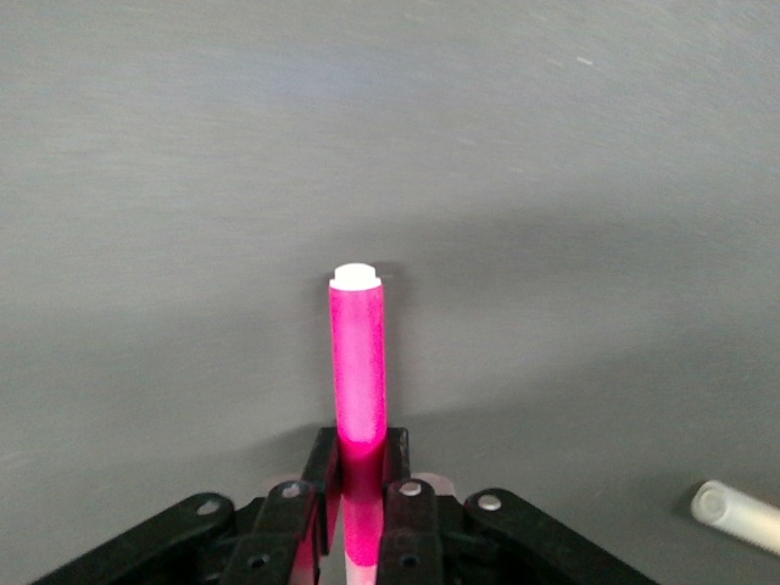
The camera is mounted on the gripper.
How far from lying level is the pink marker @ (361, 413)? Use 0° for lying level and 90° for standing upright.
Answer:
3 degrees
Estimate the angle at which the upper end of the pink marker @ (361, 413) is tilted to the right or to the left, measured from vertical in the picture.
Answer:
1 degree left
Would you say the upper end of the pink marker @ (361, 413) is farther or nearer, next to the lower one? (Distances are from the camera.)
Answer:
nearer
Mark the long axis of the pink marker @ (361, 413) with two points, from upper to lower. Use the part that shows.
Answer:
(358, 263) and (364, 584)
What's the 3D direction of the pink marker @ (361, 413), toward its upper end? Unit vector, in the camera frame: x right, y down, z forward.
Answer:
(-0.01, -0.99, -0.16)
